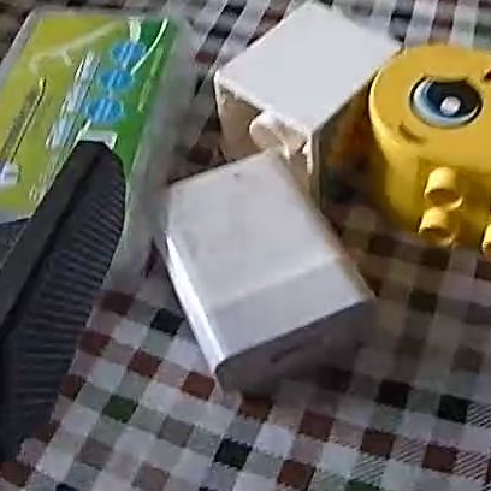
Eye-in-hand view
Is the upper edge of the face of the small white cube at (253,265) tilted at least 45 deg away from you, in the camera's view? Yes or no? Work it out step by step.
Normal (right, down, forward): (-0.10, -0.53, -0.84)
Result: No
